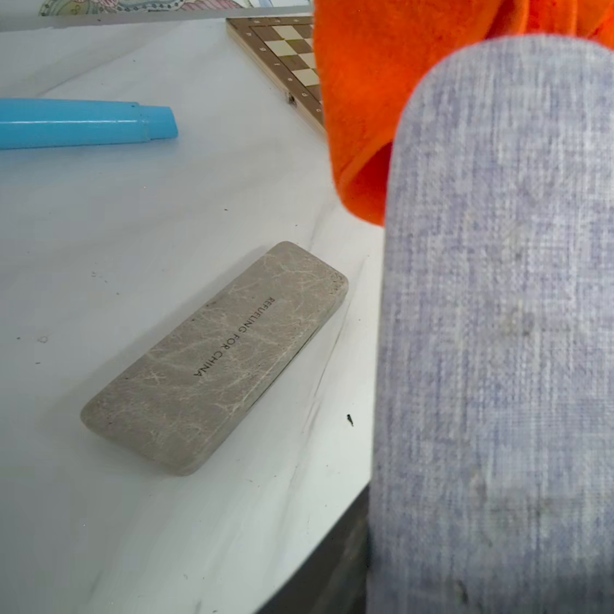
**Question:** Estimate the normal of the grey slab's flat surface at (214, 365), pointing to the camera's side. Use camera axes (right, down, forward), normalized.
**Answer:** x=0.02, y=-0.47, z=-0.88

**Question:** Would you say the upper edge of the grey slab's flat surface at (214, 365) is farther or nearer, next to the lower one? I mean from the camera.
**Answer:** Farther.

